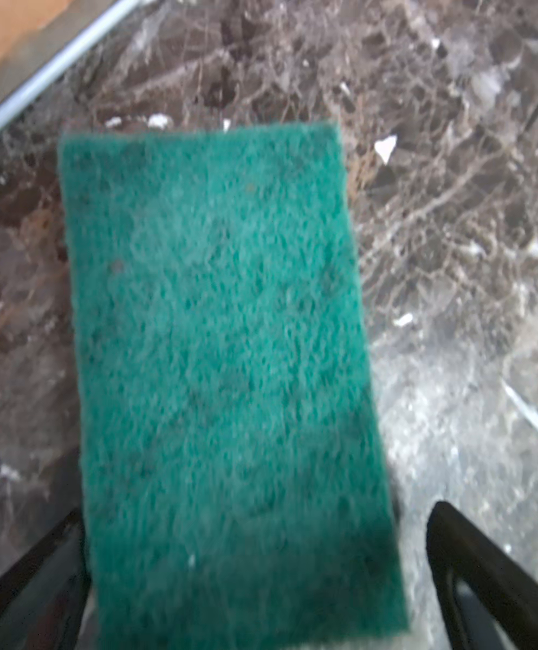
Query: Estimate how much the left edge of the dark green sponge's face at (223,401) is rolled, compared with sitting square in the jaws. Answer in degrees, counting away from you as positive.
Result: -4
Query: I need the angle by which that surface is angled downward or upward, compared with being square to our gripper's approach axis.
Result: Up by 32°
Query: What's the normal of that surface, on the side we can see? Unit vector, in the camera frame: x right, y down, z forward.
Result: [0.11, -0.06, -0.99]
